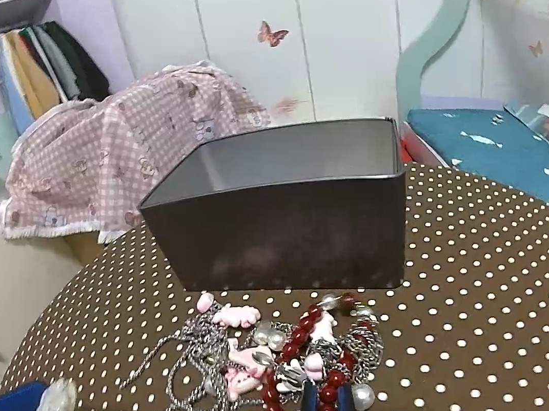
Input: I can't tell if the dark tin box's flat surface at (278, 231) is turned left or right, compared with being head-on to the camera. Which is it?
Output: left
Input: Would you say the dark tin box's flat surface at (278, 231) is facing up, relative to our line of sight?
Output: no
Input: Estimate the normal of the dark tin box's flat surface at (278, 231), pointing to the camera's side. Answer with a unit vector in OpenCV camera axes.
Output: (-0.23, 0.54, -0.81)
